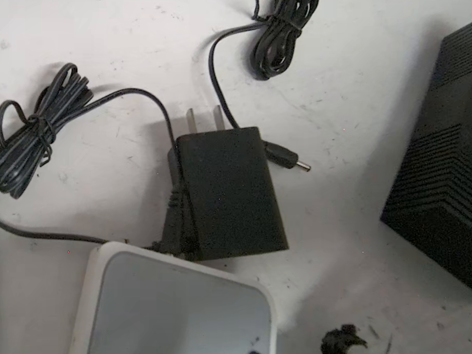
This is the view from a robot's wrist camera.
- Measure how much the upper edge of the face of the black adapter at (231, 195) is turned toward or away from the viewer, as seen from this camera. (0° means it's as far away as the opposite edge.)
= away from the viewer by 13°
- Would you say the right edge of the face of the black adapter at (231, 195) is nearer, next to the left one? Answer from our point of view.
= no
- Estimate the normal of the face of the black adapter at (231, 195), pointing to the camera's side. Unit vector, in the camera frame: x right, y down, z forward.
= [0.41, -0.25, -0.88]
